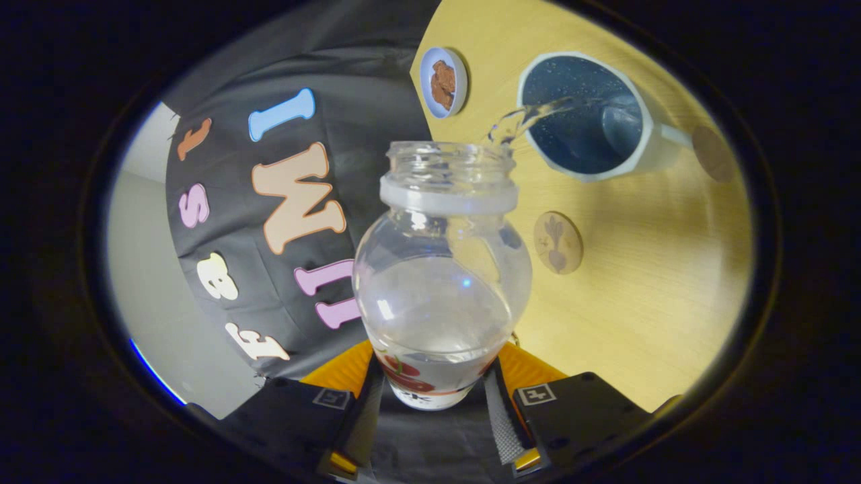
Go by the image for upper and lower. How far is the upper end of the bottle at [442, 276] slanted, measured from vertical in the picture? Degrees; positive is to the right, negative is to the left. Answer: 5
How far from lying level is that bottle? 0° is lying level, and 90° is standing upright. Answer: 16°
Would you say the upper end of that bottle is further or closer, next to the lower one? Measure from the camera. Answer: closer
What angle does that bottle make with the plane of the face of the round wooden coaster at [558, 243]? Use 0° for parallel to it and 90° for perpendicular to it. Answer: 17°
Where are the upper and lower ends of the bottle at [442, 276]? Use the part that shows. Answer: [452, 140] and [430, 410]
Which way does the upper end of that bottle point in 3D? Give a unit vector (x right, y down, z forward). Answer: x=0.05, y=-0.99, z=-0.15
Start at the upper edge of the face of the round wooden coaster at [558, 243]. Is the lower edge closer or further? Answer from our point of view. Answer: further
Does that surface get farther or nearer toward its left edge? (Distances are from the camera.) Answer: farther
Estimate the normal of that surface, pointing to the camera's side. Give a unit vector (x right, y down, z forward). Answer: x=-0.96, y=0.26, z=-0.09
